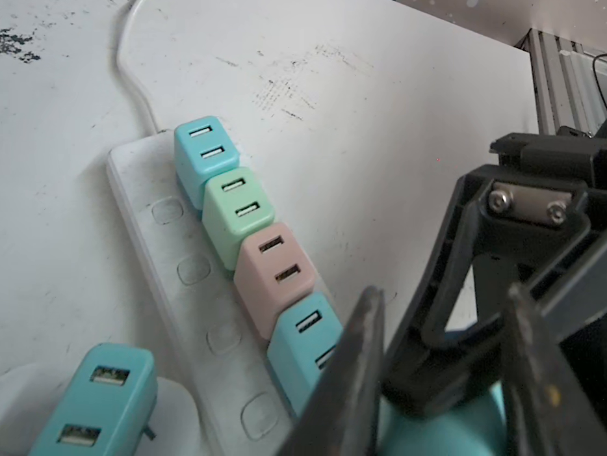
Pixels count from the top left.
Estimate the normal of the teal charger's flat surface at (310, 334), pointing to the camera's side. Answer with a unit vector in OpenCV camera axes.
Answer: x=0.10, y=-0.52, z=-0.85
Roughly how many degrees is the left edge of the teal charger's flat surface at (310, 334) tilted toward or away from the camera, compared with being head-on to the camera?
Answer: Toward by 7 degrees
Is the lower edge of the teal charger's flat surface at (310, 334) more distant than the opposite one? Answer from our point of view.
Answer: No
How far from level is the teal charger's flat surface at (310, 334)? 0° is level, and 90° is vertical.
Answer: 2 degrees
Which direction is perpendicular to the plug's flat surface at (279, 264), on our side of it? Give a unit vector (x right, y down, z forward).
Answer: x=0.12, y=-0.53, z=-0.84
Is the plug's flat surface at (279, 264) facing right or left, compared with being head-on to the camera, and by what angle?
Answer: Right by 5 degrees
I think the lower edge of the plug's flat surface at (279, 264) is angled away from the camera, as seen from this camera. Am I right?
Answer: No
